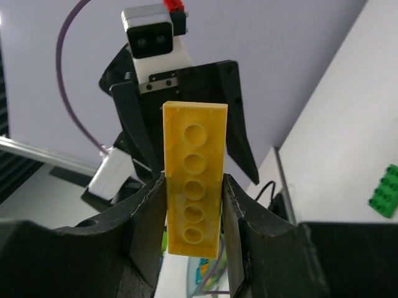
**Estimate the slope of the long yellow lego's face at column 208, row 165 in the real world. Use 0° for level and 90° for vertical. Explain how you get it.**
Normal (right, down, forward): [-0.10, 0.32, -0.94]
Up: [-0.96, -0.29, -0.05]
Result: 87°

